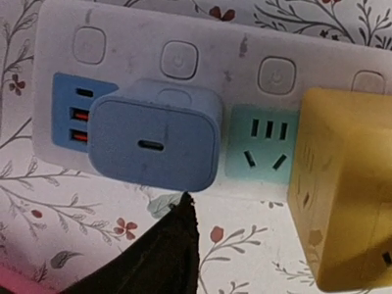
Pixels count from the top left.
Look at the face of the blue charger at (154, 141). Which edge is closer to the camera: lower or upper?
Upper.
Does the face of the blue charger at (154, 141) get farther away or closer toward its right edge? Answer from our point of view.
Closer.
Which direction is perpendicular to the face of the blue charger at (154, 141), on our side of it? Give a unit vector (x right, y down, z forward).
[-0.12, 0.28, -0.95]
